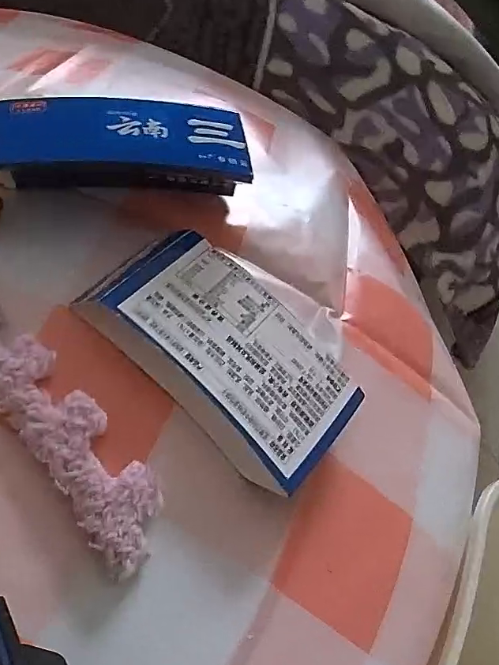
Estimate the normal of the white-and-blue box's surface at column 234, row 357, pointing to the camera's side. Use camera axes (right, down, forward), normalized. (0.34, -0.55, -0.77)
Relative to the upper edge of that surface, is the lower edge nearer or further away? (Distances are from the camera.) Nearer
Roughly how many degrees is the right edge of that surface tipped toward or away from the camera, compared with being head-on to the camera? Away by 22 degrees
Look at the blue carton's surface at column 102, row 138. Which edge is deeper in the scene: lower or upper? Upper
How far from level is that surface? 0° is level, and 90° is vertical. 17 degrees
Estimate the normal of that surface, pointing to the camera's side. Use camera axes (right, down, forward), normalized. (0.29, -0.30, -0.91)
